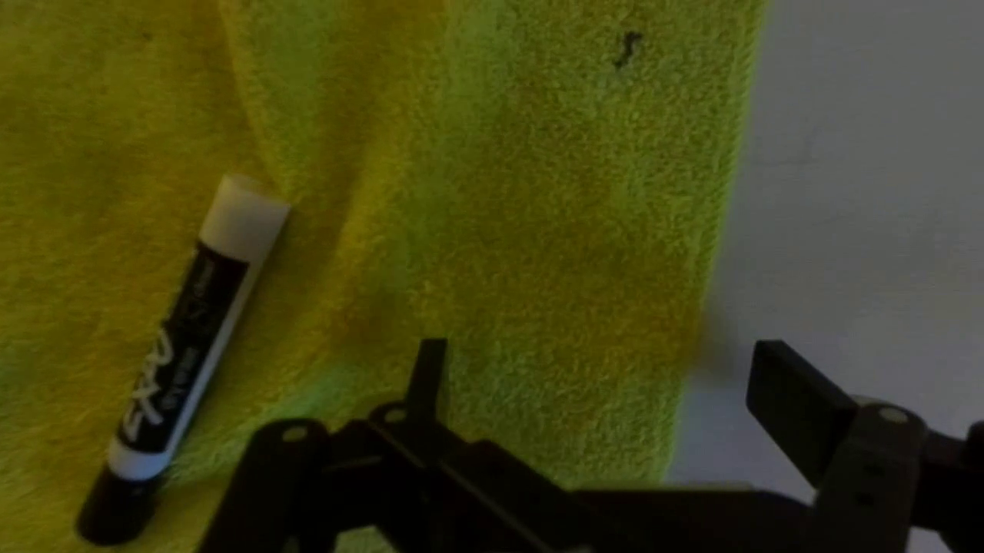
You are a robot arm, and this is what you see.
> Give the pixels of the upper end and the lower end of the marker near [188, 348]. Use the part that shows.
[261, 183] and [100, 545]
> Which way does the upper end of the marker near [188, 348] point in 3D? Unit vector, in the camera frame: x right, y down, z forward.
x=0.46, y=-0.88, z=-0.14
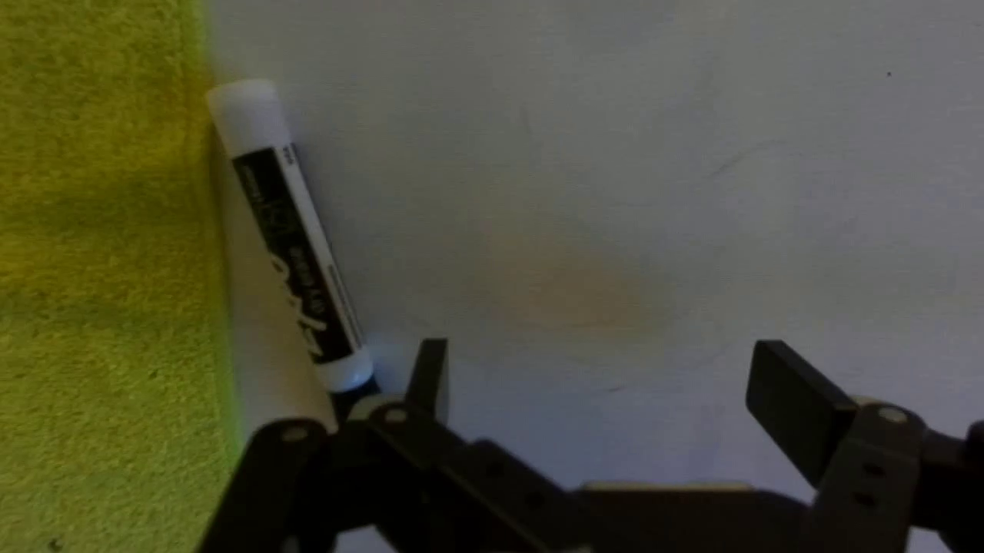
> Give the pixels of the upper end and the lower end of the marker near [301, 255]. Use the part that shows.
[233, 82] and [363, 413]
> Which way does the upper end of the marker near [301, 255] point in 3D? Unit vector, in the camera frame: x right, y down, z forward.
x=-0.28, y=-0.93, z=-0.25
